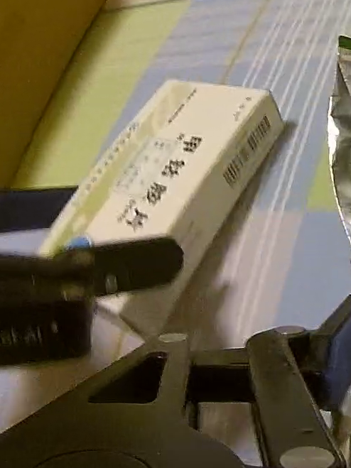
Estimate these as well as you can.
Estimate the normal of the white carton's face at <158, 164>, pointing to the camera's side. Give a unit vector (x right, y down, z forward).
(-0.46, -0.55, -0.70)
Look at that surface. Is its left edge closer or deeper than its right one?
deeper
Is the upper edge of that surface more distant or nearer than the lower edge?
more distant
